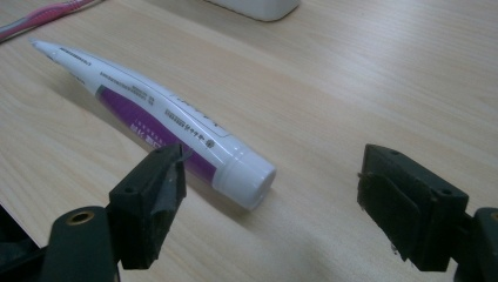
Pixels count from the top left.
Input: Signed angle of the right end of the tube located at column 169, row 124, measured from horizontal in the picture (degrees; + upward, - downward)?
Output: -34
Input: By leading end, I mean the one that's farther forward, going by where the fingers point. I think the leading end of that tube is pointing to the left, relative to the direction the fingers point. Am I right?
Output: yep
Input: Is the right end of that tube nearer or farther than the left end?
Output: nearer
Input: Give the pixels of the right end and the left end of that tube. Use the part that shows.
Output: column 268, row 191 and column 38, row 34
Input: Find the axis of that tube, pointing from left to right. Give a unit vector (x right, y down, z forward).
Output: [0.80, 0.50, -0.32]
